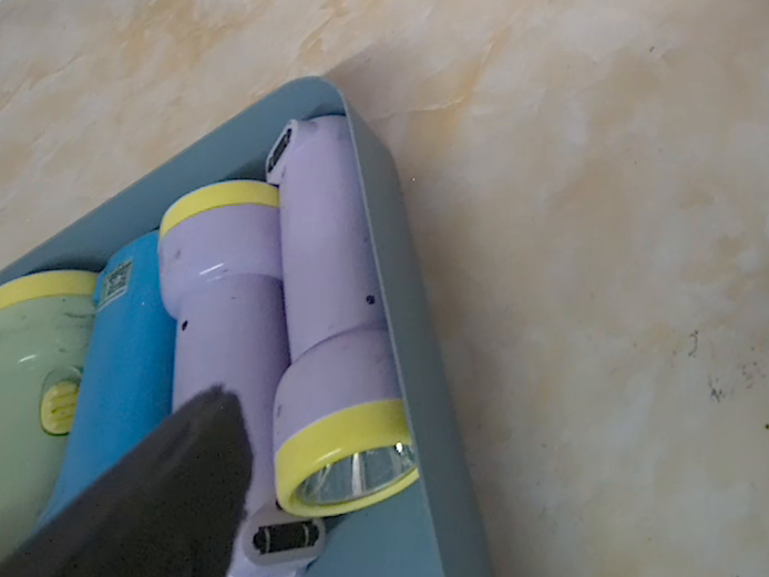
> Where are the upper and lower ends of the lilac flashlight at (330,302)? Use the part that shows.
(315,117) and (347,513)
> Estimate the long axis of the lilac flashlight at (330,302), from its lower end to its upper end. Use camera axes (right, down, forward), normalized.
(-0.16, -0.83, 0.53)
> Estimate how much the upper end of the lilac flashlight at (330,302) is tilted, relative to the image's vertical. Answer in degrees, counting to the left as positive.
5
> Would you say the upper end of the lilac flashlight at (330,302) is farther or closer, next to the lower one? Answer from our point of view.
Farther.
